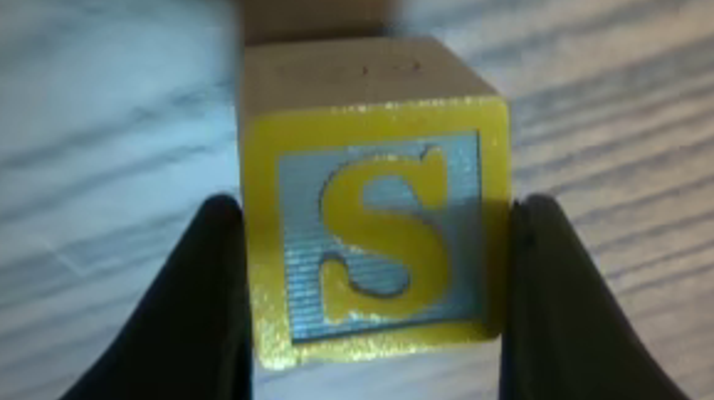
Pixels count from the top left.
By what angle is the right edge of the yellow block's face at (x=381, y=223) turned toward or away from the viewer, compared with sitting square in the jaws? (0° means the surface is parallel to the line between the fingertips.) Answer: 8° away.
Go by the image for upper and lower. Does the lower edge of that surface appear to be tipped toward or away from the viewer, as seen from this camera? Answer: Away.
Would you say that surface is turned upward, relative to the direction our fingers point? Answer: Yes.
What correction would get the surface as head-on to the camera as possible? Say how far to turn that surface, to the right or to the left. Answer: Turn it 10° left.
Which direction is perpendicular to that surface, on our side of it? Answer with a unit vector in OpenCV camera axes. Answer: (0.13, 0.40, -0.91)
